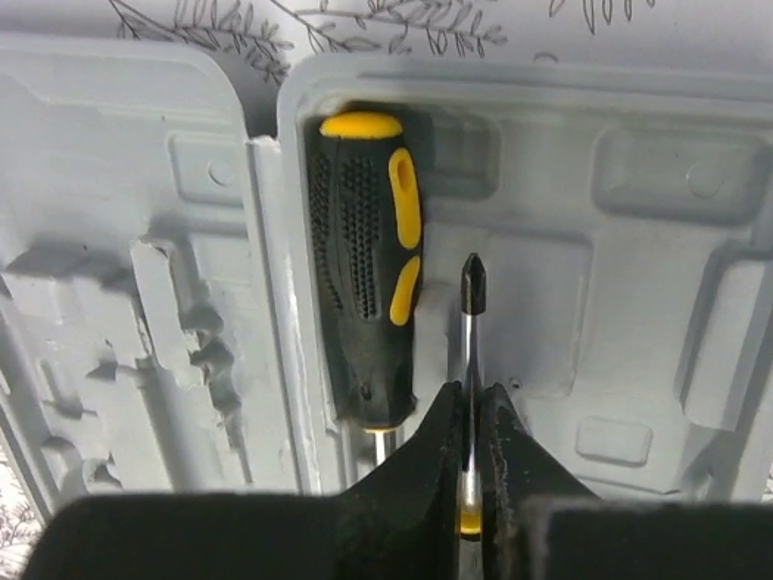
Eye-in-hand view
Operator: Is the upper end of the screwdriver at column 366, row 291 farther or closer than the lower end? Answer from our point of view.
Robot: closer
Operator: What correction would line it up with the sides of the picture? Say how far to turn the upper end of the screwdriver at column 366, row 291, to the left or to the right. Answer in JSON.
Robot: {"turn": "right", "degrees": 1}
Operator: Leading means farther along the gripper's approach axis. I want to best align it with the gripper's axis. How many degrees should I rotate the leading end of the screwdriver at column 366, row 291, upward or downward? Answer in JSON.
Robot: {"turn": "down", "degrees": 72}
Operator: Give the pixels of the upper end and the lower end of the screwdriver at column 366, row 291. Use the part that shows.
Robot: column 363, row 112 and column 370, row 464
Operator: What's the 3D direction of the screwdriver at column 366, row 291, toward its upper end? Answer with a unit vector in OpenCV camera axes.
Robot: (0.00, -0.87, -0.49)
